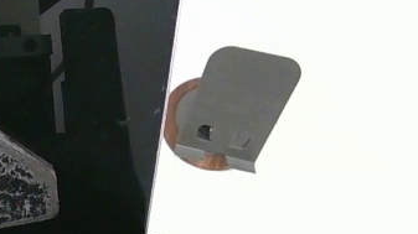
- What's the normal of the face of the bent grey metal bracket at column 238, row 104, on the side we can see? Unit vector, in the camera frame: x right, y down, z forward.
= (0.02, 0.52, -0.85)
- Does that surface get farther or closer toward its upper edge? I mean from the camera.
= closer
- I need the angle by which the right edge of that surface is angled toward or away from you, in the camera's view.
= 4 degrees away
